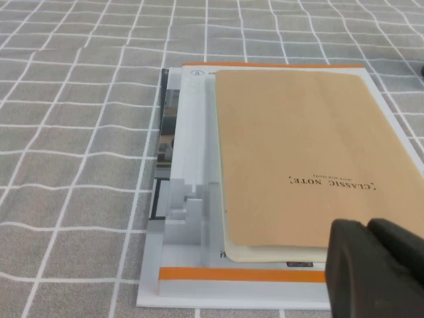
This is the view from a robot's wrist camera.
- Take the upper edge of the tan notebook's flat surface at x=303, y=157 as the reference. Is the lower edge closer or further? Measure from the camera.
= Closer
